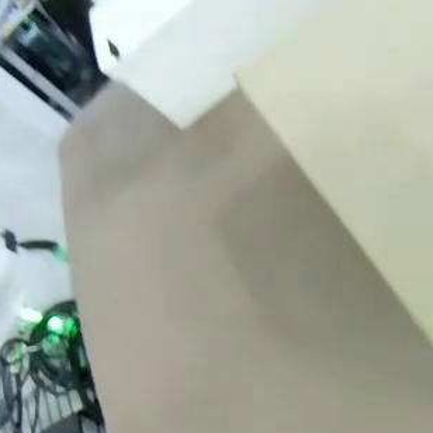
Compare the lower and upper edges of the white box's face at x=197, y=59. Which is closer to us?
the upper edge

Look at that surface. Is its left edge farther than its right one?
no

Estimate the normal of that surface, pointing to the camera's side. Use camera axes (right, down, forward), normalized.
(0.36, 0.66, -0.66)

